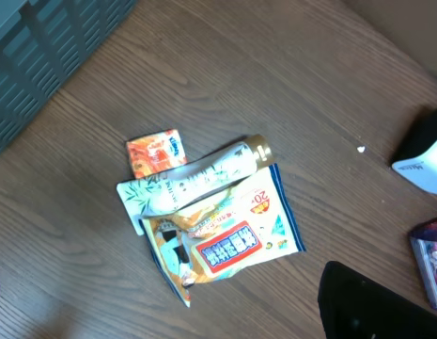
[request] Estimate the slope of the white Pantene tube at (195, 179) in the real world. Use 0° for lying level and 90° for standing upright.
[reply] 8°
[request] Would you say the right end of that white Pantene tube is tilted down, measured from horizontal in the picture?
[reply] no
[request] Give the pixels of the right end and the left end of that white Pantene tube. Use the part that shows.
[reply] (269, 148) and (125, 209)
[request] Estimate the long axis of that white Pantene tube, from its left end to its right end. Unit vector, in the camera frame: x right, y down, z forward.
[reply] (0.91, -0.39, 0.14)
